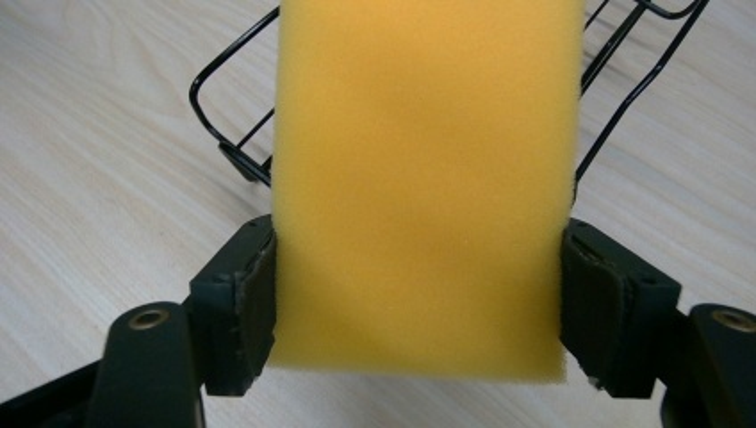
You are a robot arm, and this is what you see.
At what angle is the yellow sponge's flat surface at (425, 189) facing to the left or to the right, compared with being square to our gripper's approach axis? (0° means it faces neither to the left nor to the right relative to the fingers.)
3 degrees to the left

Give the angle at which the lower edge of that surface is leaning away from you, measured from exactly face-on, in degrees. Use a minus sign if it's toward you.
0

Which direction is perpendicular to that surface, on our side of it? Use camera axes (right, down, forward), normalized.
[-0.05, 0.06, -1.00]

